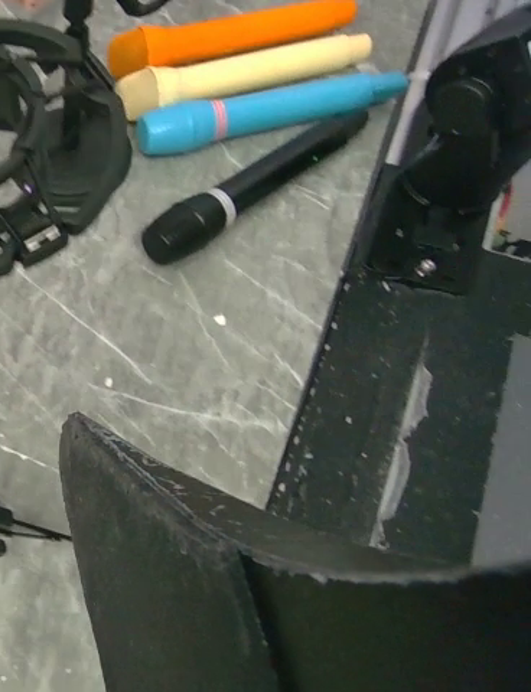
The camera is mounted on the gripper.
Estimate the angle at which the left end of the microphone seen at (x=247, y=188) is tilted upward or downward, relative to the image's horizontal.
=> 33° down
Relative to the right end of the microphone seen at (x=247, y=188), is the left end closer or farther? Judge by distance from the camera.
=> Closer
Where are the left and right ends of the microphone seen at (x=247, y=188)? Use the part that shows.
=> (x=147, y=254) and (x=366, y=110)
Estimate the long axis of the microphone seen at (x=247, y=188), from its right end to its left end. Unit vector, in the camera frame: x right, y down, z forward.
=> (-0.62, 0.52, -0.59)
